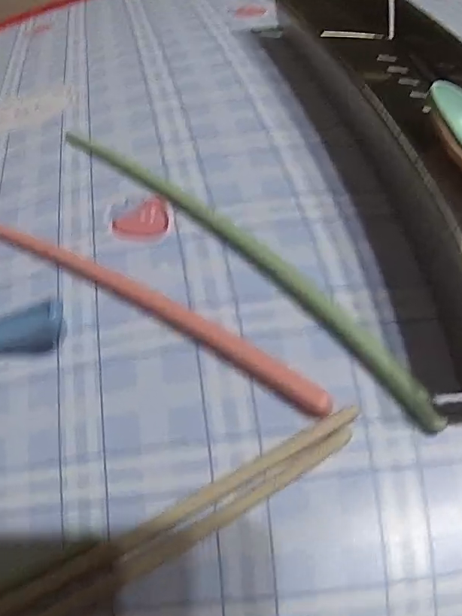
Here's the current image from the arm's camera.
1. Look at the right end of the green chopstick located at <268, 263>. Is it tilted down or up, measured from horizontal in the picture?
Down.
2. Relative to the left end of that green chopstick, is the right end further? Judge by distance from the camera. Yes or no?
No.
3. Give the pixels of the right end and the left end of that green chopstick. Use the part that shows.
<440, 430> and <66, 134>
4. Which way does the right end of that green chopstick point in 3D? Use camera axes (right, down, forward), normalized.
x=0.66, y=0.60, z=-0.46
